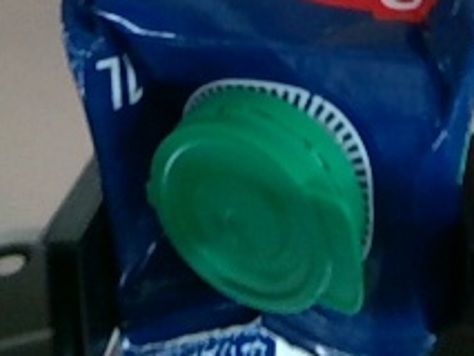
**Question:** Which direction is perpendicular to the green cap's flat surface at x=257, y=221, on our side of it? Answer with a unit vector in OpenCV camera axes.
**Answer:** [-0.32, 0.61, -0.73]

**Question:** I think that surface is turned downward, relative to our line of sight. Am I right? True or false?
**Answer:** True

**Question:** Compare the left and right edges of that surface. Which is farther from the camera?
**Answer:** The left edge

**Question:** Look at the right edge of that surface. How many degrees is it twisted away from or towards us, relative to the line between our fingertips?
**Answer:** 13° towards us

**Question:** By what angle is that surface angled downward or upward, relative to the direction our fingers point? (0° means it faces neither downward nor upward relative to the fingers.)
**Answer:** 12° downward

